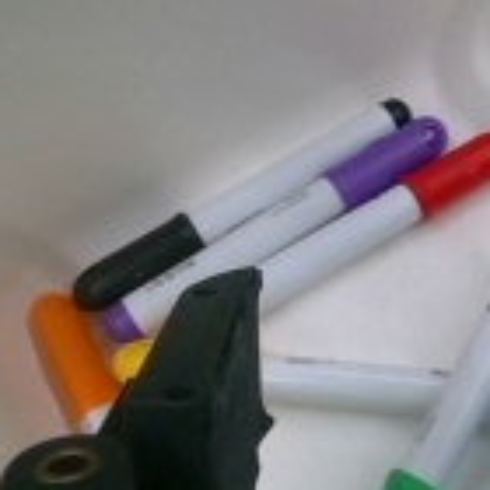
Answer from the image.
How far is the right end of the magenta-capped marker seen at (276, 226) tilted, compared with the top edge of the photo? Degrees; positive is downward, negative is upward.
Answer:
-30
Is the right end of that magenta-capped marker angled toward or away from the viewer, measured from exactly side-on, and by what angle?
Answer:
away by 7 degrees
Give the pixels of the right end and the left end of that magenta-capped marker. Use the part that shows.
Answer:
(445, 129) and (103, 325)
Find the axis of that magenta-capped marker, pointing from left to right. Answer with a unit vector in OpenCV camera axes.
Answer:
[0.86, -0.50, 0.07]
